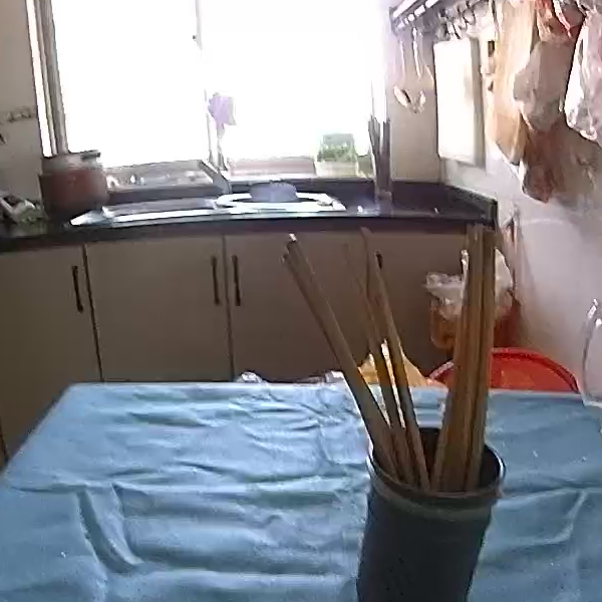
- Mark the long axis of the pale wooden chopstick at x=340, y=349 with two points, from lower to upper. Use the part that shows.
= x=392, y=462 and x=283, y=238
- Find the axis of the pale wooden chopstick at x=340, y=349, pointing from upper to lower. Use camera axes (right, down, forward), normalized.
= x=0.45, y=0.88, z=0.13
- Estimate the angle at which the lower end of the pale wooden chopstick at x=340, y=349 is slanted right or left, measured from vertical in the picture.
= Right by 26 degrees
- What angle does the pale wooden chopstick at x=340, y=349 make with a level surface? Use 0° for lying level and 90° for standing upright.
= 62 degrees
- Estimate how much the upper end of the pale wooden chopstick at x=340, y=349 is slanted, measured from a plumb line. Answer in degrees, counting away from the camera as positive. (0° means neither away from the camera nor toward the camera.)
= 4
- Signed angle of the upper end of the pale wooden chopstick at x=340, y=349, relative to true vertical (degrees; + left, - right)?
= 28
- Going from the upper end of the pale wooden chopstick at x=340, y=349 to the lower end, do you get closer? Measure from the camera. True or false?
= False
